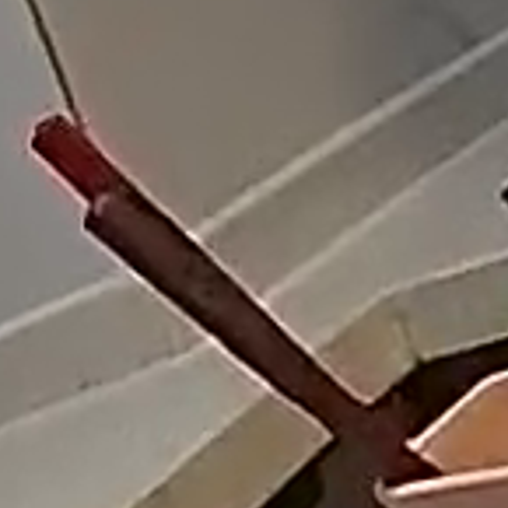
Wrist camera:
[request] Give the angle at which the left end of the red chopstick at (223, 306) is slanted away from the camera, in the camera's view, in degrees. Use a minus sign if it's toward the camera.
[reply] -8
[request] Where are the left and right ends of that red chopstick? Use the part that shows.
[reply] (32, 131) and (417, 480)
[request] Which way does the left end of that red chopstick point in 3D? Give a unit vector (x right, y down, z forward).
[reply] x=-0.73, y=-0.67, z=-0.13
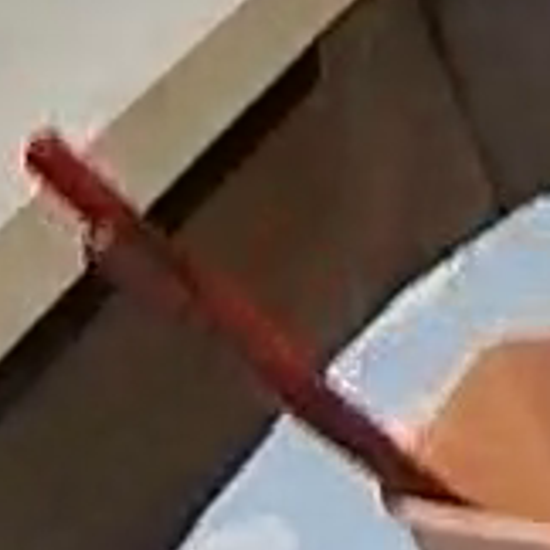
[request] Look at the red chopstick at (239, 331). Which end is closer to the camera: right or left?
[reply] The left end.
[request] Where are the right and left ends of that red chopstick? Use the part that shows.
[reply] (455, 514) and (32, 140)
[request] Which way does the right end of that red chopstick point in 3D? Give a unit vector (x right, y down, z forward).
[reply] x=0.70, y=0.62, z=0.35
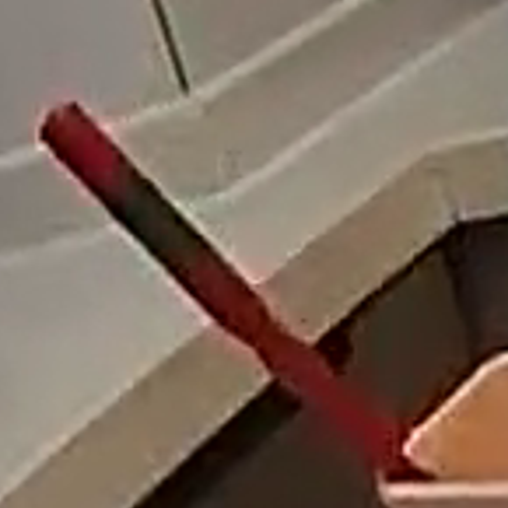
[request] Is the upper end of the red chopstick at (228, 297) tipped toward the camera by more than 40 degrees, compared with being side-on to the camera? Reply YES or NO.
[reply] NO
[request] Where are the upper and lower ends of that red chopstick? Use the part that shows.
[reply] (49, 111) and (413, 480)
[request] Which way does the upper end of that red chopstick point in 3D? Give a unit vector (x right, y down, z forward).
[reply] x=-0.68, y=-0.67, z=-0.30
